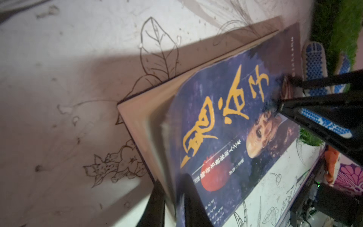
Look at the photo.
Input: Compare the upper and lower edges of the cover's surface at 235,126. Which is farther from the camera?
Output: the lower edge
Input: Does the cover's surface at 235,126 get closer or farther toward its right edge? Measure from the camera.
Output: farther
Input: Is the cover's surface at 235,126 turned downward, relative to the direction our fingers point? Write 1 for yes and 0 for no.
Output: 0
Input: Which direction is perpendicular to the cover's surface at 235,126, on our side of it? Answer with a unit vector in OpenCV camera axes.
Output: [0.53, 0.13, -0.84]
